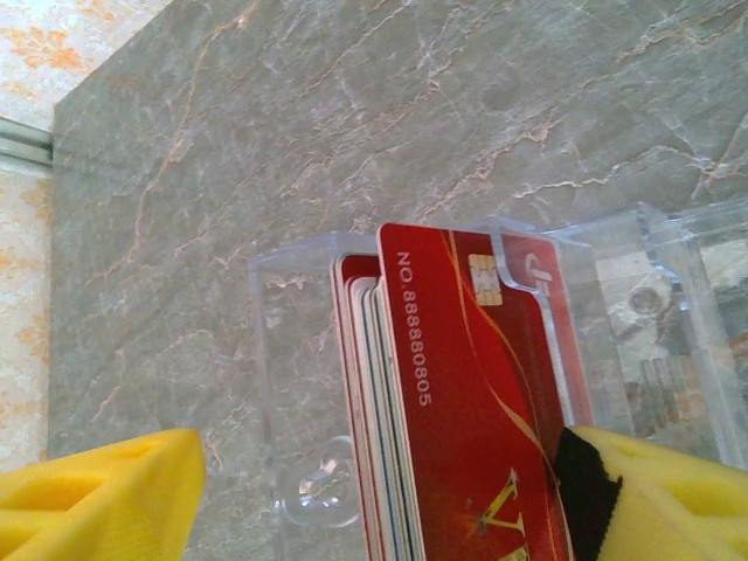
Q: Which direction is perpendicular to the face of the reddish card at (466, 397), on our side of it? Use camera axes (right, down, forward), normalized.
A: x=0.49, y=-0.22, z=-0.84
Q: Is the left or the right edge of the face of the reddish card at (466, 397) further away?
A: right
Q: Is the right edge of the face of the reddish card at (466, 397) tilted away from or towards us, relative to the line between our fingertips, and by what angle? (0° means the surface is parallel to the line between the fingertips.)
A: away by 30 degrees
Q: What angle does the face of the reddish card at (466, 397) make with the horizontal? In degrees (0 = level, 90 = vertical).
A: 65 degrees
